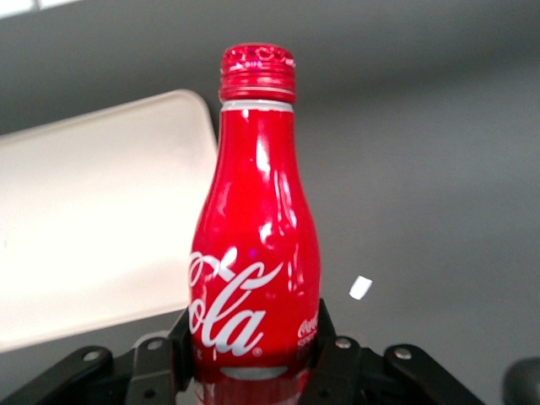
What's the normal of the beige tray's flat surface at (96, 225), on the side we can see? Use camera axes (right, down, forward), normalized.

x=-0.04, y=0.05, z=-1.00

